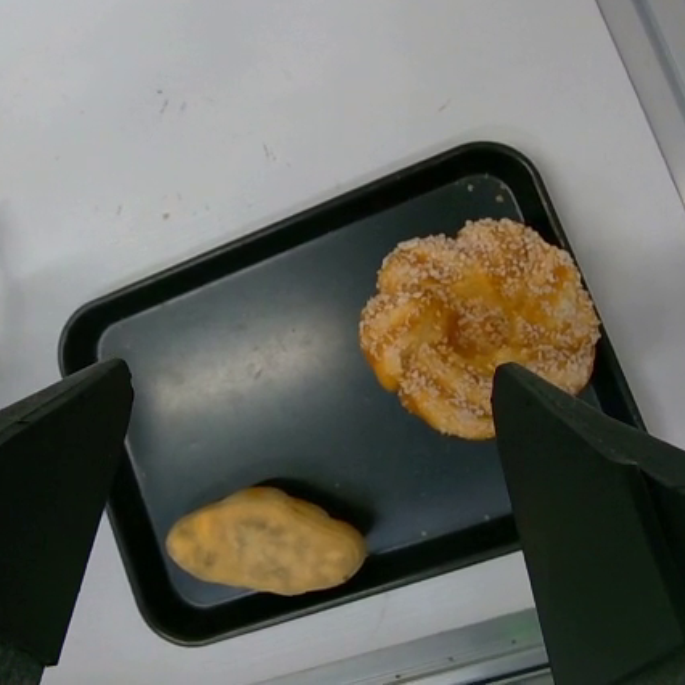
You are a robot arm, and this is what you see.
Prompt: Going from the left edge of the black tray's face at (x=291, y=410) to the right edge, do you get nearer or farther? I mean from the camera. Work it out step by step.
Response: Normal (right, down, forward): x=-0.17, y=0.04, z=-0.98
Result: nearer

